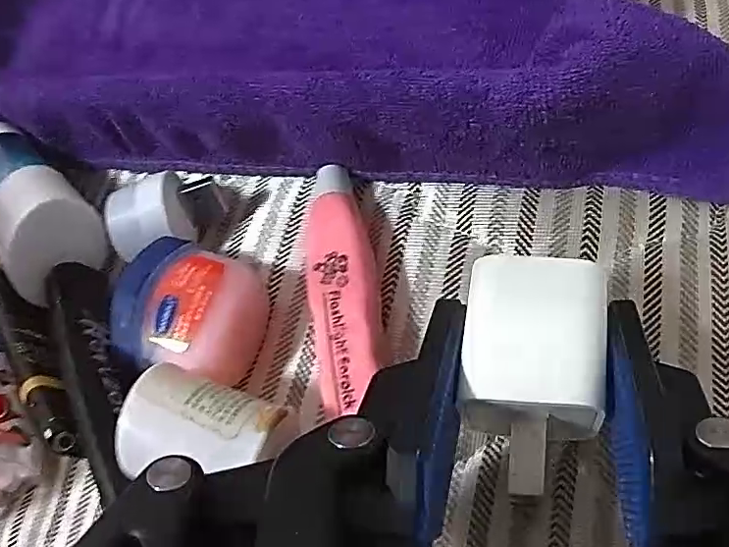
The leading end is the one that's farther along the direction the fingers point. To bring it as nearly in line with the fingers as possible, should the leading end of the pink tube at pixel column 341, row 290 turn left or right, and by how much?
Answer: Turn it right by 17 degrees.
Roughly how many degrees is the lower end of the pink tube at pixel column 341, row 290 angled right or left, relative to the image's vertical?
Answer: Right by 4 degrees.
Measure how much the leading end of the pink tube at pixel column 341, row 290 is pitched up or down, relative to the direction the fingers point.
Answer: Up by 35 degrees.
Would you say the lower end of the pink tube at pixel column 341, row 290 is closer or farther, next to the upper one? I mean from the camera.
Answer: Closer.
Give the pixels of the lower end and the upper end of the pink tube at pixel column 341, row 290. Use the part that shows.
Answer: column 353, row 415 and column 335, row 165
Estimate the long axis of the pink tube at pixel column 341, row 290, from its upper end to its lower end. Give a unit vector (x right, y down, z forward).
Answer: (0.07, 0.85, -0.52)
